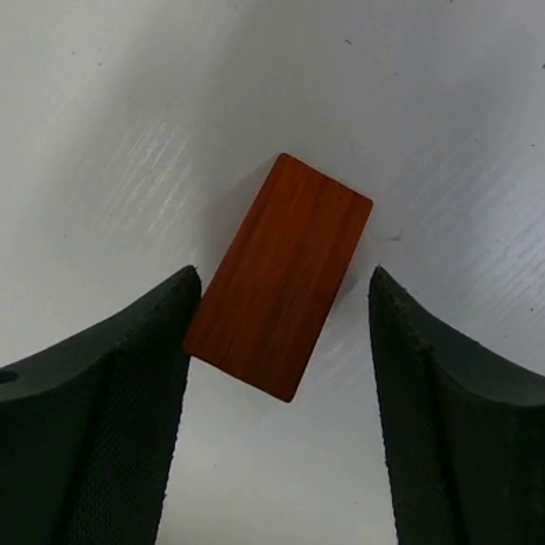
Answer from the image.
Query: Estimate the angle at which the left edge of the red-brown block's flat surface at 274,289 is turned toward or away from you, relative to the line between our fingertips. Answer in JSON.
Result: {"direction": "toward", "degrees": 10}
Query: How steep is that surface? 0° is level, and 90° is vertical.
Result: 33 degrees
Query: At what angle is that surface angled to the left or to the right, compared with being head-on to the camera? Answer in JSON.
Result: {"direction": "right", "degrees": 7}
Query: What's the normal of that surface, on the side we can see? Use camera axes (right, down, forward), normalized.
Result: [0.11, -0.09, -0.99]
